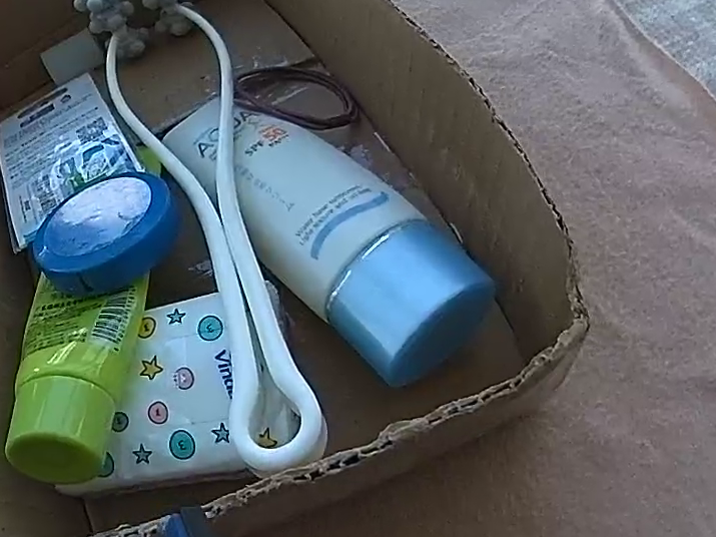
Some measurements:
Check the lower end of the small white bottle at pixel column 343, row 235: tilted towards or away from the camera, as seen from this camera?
towards the camera

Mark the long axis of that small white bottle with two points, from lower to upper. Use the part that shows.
column 448, row 360 and column 227, row 120

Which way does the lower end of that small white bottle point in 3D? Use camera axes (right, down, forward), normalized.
x=0.56, y=0.62, z=-0.56

